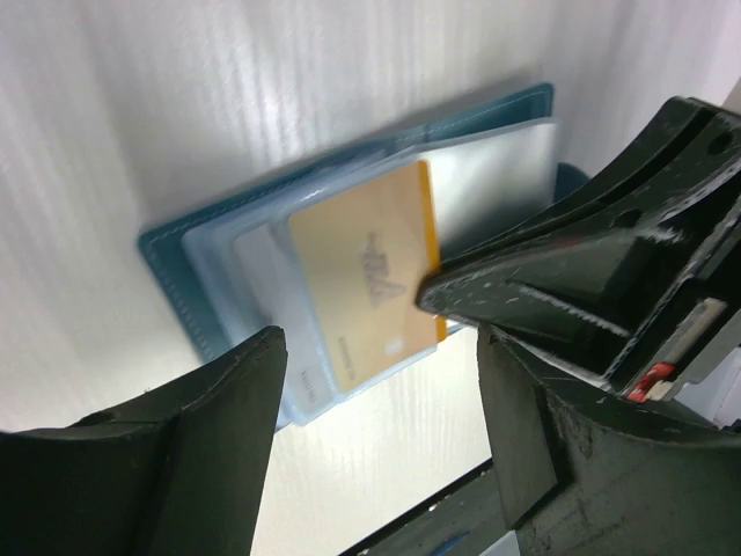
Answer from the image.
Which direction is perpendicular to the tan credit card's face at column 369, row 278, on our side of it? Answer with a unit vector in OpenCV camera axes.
x=0.49, y=0.44, z=-0.75
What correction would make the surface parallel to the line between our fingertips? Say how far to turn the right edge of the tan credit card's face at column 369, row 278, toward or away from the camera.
turn it toward the camera by 31°
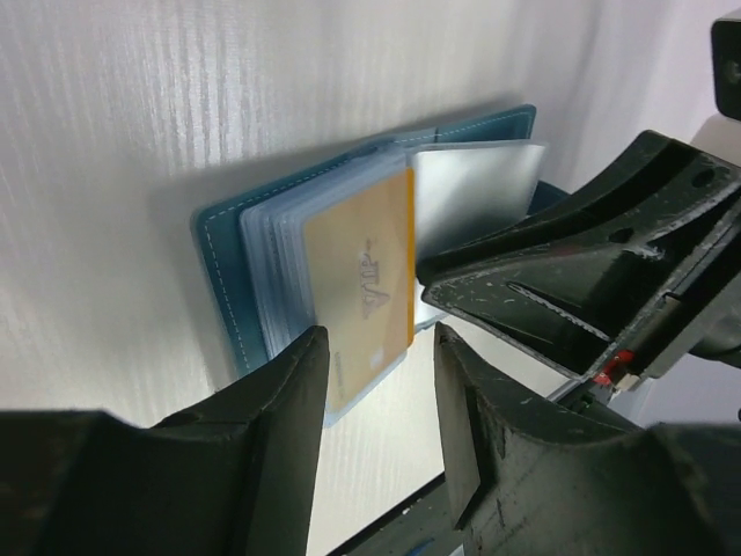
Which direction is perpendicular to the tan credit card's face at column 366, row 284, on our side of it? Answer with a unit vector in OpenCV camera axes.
x=0.73, y=0.31, z=-0.61
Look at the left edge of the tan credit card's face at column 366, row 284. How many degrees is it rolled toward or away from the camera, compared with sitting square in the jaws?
toward the camera by 49°
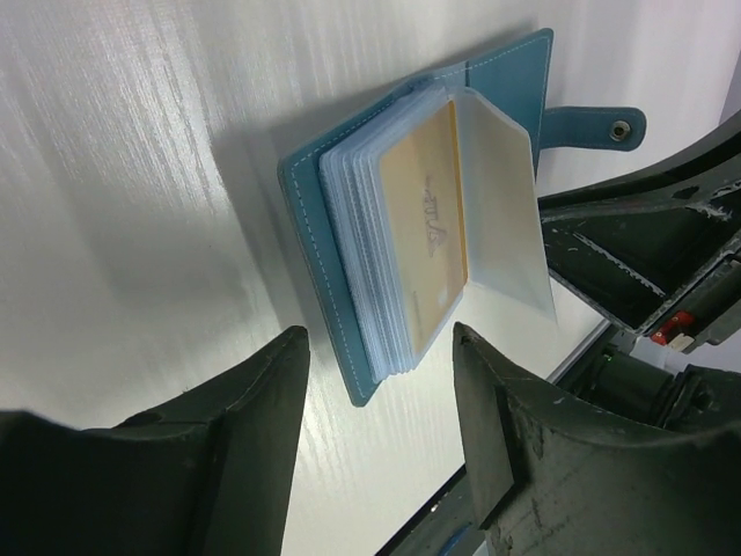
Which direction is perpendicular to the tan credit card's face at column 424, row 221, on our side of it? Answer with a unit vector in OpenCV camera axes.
x=0.79, y=0.18, z=-0.58
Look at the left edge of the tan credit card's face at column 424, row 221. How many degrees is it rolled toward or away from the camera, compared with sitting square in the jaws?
toward the camera by 54°
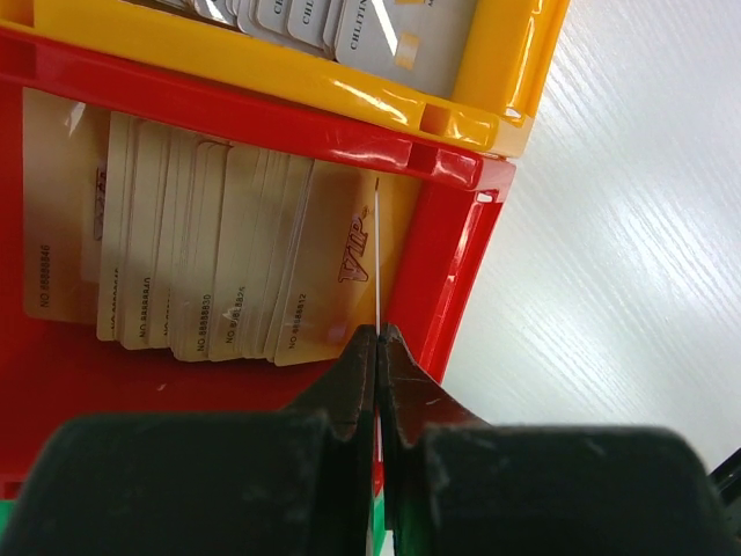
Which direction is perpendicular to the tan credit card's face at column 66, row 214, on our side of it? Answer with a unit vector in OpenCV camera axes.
x=0.27, y=0.39, z=-0.88
